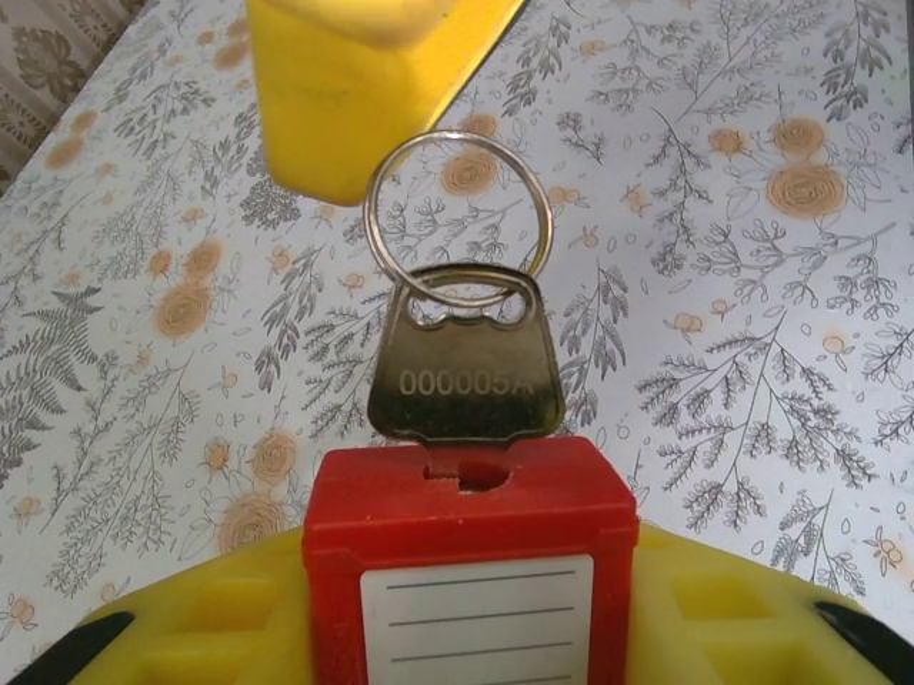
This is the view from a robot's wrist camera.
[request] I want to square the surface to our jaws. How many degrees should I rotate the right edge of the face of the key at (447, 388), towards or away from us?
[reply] turn it 3° away from us
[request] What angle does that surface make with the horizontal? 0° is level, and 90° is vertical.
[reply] 25°
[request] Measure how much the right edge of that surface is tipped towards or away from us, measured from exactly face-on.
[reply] 5° towards us
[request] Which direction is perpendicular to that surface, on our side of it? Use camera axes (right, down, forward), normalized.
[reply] (-0.08, -0.07, -0.99)
